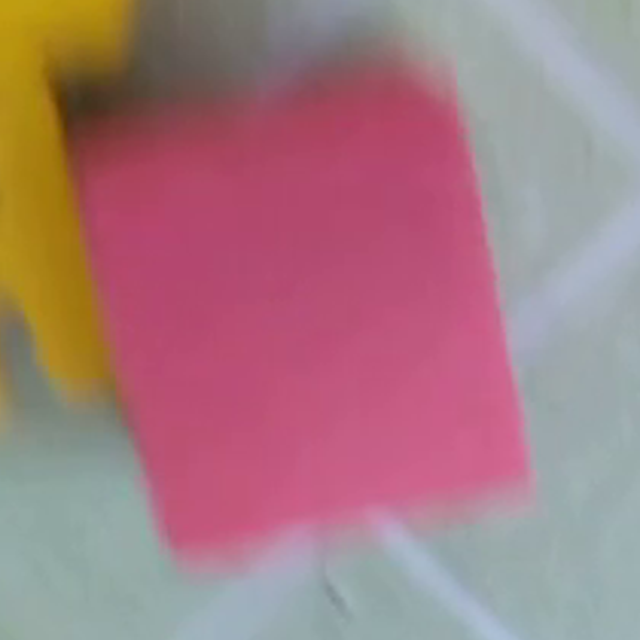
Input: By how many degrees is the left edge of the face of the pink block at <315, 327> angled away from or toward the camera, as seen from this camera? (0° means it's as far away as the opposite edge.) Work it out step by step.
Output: Normal (right, down, forward): x=0.07, y=0.20, z=-0.98
Result: Toward the camera by 4°
